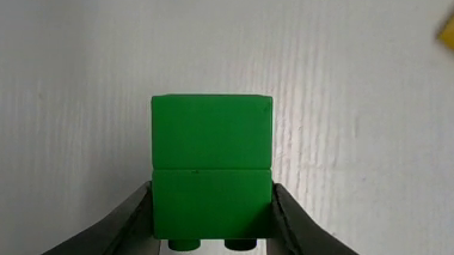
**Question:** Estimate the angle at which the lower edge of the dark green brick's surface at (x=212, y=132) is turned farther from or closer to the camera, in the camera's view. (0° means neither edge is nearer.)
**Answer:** 6 degrees farther from the camera.

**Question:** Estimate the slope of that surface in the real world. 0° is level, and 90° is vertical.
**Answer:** 14 degrees.

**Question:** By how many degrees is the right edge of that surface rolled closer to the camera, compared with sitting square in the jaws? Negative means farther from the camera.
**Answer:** -3

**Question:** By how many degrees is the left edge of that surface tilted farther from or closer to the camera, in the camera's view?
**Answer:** 0 degrees.

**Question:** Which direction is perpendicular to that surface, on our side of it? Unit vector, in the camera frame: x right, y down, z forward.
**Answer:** [0.04, 0.10, -0.99]

